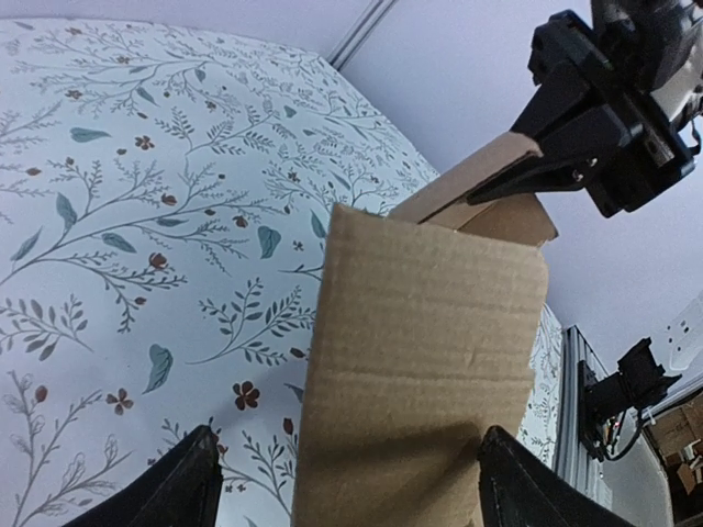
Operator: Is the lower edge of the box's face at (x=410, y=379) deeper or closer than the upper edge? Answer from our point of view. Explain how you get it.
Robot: Normal (right, down, forward): (0.23, 0.10, -0.97)
Result: deeper
